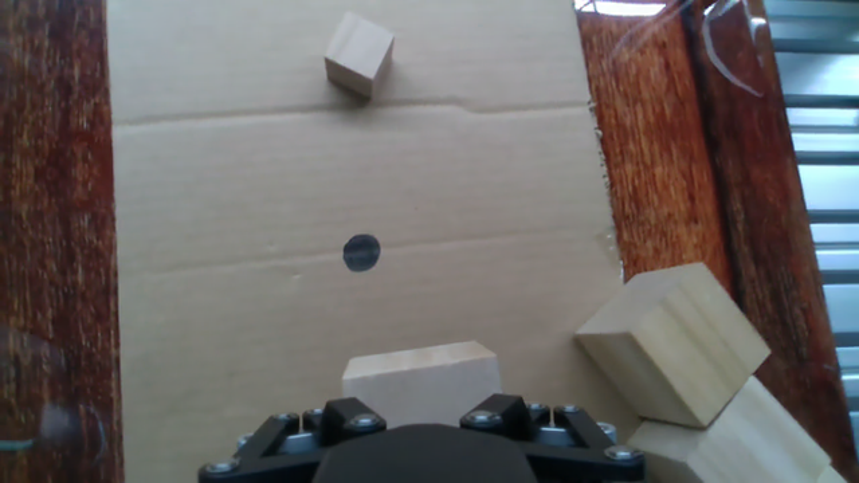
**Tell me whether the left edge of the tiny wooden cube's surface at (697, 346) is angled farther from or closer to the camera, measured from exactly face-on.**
closer

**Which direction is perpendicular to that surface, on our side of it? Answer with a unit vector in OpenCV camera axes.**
x=0.23, y=-0.17, z=-0.96

